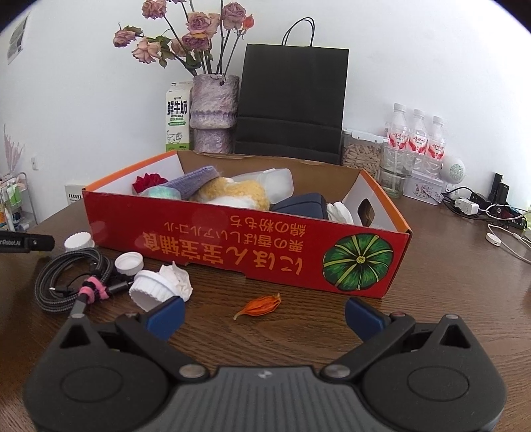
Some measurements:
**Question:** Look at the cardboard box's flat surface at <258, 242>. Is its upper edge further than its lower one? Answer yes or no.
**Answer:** no

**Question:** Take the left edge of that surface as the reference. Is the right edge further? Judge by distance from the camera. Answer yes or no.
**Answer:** no

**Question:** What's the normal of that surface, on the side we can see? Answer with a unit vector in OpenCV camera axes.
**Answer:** (-0.18, 0.44, -0.88)

